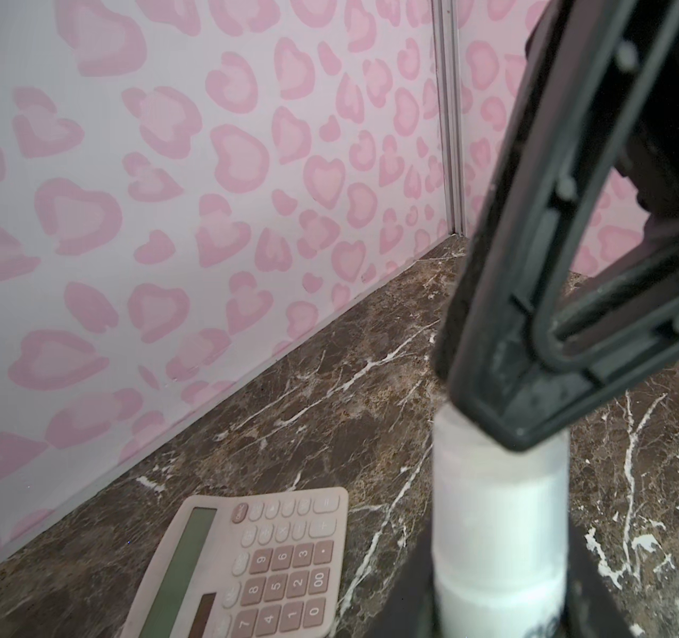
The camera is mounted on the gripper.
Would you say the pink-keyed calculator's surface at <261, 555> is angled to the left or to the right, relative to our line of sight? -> Left
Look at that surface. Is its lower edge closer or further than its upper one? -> Closer
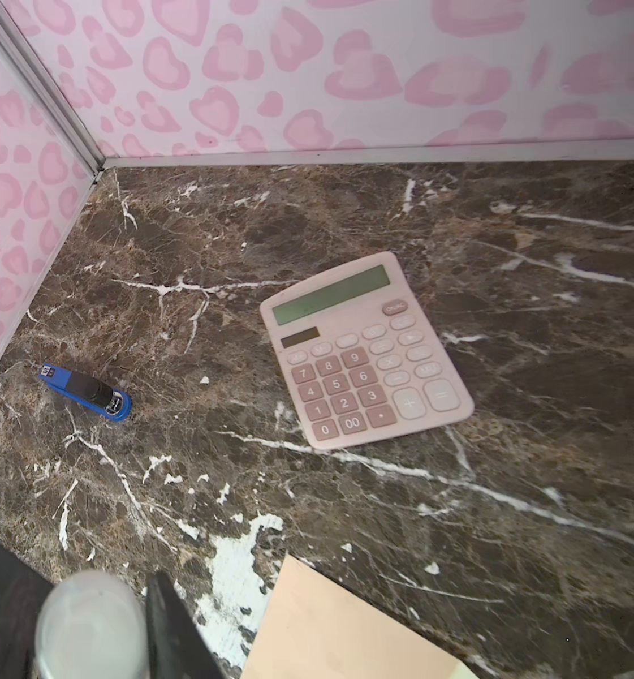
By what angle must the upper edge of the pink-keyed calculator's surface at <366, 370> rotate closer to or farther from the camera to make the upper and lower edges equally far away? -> Turn it 14 degrees closer to the camera
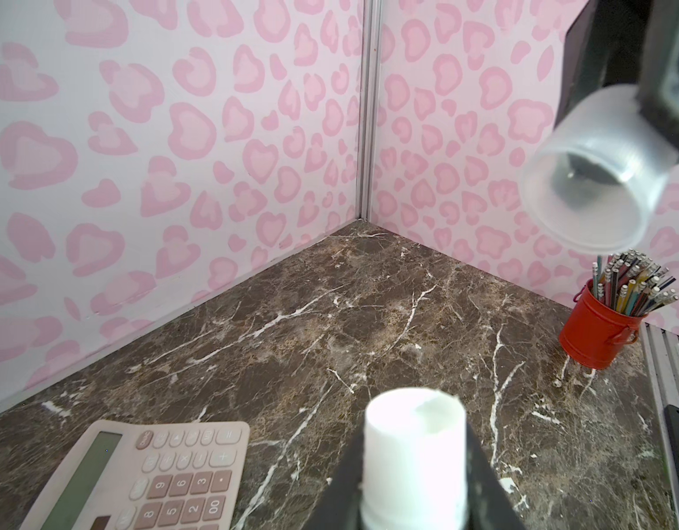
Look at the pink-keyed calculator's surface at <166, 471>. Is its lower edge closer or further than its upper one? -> Closer
